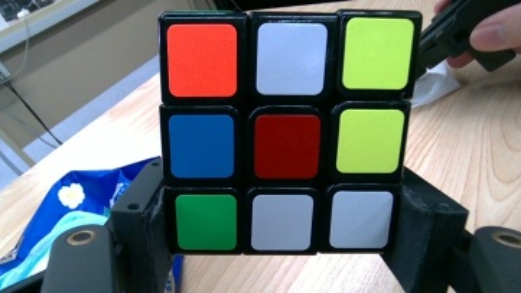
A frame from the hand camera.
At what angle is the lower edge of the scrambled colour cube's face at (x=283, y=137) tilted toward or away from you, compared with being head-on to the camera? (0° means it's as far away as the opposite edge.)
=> 8 deg away from me
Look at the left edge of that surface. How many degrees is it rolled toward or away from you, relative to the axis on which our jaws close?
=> 1 deg away from me
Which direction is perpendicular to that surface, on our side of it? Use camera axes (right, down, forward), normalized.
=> [0.04, 0.16, -0.99]
